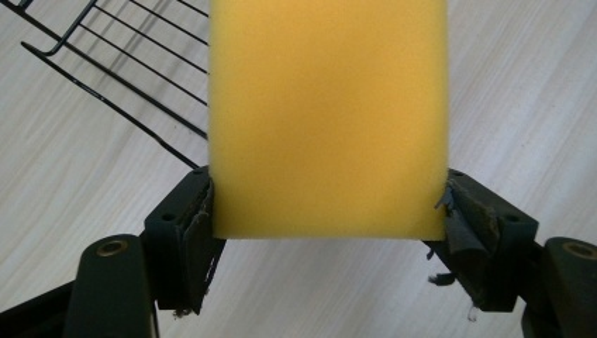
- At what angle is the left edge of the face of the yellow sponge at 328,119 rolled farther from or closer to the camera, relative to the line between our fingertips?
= 1 degree farther
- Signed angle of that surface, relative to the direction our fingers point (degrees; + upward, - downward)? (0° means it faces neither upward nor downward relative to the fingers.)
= 17
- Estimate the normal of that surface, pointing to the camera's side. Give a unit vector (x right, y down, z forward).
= (-0.02, 0.02, -1.00)
